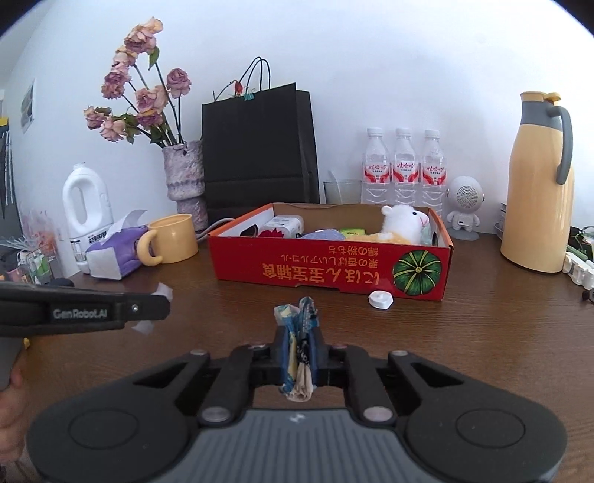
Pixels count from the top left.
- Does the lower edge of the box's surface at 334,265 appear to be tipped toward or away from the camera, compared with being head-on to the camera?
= Away from the camera.
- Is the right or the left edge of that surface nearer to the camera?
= The right edge.
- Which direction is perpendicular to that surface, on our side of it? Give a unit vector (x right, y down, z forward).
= [-0.34, 0.36, -0.87]
